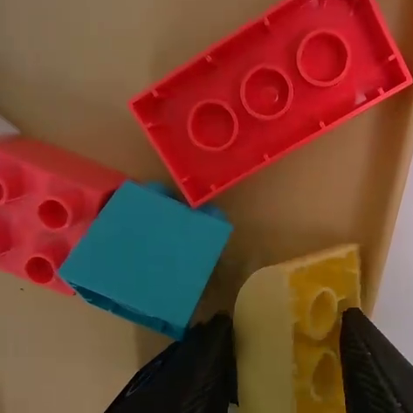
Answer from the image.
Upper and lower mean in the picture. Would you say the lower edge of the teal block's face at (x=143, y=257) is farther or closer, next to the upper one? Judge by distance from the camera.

closer

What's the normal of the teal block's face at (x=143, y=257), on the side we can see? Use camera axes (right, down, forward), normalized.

x=0.04, y=-0.35, z=-0.94

